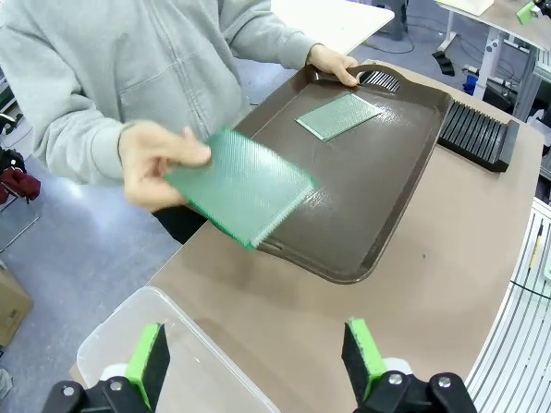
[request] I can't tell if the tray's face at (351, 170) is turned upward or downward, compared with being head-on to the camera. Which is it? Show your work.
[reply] Normal (right, down, forward): x=-0.26, y=-0.61, z=-0.75
Result: up
